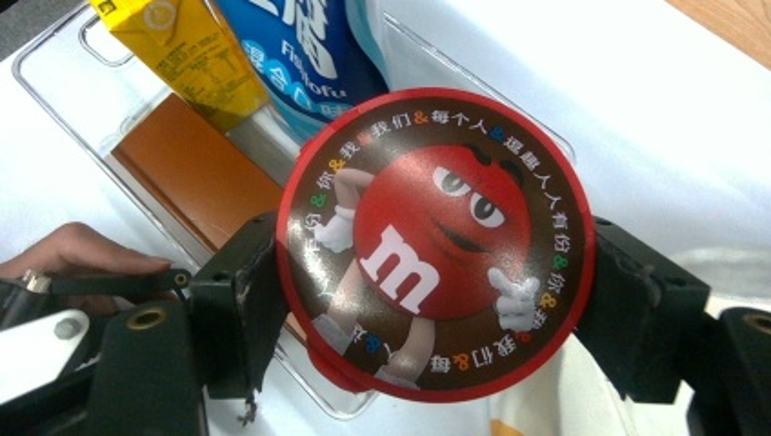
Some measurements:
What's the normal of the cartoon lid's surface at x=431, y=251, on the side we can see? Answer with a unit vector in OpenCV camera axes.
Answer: x=-0.02, y=-0.12, z=-0.99
